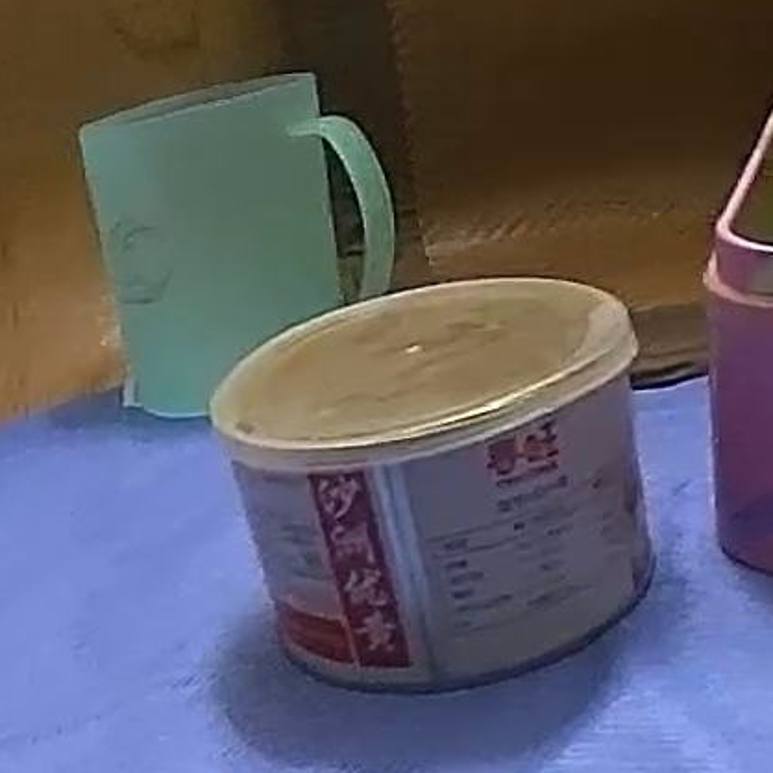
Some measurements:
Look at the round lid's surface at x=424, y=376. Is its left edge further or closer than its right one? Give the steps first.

Normal (right, down, forward): x=-0.21, y=-0.91, z=-0.35
Result: further

